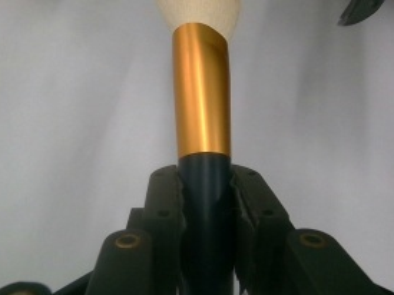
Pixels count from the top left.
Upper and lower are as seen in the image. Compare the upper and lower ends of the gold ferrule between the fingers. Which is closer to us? lower
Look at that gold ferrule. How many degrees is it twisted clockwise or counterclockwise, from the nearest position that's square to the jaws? 2 degrees CCW
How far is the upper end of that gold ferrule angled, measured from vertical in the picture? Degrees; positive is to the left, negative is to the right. 3
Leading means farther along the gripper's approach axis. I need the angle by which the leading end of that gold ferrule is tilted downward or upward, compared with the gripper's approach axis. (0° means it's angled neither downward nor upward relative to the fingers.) 66 degrees up
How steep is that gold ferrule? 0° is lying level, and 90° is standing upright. 15 degrees
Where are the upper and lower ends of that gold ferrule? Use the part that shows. <199, 22> and <205, 156>
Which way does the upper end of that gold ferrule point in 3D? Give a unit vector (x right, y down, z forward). x=-0.04, y=-0.98, z=0.19
